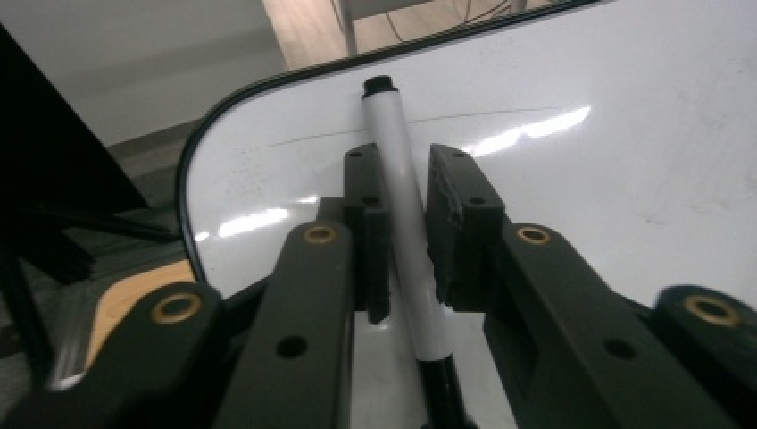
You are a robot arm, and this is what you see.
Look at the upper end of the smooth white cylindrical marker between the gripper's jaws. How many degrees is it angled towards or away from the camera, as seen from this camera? 2° towards the camera
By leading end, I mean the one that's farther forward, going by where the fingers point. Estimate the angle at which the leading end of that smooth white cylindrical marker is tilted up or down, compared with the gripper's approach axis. 73° up
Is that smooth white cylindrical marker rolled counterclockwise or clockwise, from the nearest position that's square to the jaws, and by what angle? 11° counterclockwise
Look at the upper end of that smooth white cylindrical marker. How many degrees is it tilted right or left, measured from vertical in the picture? 10° left
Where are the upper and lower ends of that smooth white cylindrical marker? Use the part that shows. (381, 76) and (432, 361)
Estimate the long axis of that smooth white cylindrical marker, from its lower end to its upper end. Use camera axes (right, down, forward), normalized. (-0.18, -0.98, -0.01)
